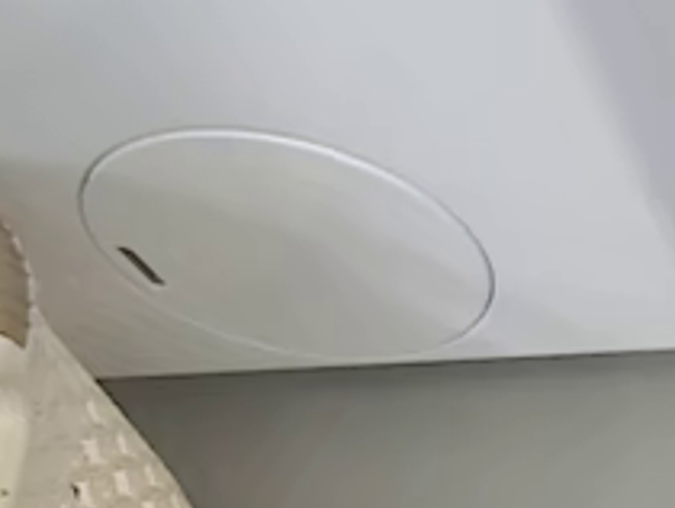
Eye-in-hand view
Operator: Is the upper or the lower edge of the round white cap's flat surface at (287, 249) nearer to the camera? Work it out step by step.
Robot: Normal (right, down, forward): x=-0.22, y=0.82, z=-0.53
Result: the upper edge
